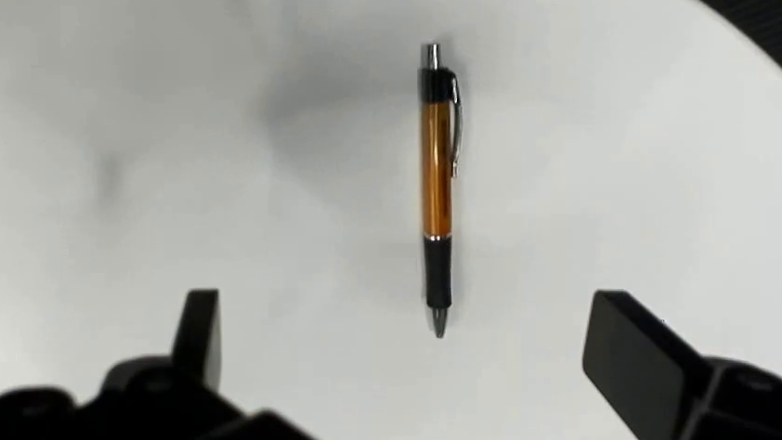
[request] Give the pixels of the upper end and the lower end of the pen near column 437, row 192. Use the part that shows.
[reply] column 439, row 42 and column 436, row 337
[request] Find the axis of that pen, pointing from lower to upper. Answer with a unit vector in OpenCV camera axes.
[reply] (-0.01, -0.98, -0.20)
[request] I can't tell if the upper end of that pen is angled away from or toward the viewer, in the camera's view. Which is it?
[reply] Toward
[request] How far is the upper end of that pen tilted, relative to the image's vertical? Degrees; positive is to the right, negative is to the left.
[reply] 0
